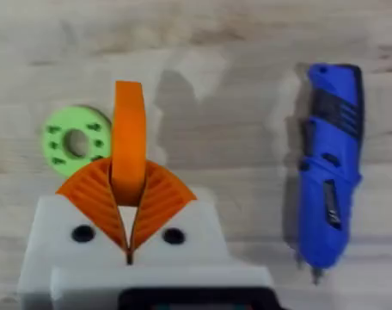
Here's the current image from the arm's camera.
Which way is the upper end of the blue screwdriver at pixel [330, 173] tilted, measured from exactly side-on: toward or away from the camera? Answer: toward the camera
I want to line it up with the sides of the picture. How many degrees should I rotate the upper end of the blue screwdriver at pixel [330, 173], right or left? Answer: turn it left by 5 degrees
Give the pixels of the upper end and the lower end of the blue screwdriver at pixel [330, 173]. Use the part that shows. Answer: [339, 62] and [320, 285]
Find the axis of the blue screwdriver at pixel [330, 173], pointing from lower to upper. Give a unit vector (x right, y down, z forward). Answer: [0.03, -0.99, -0.15]
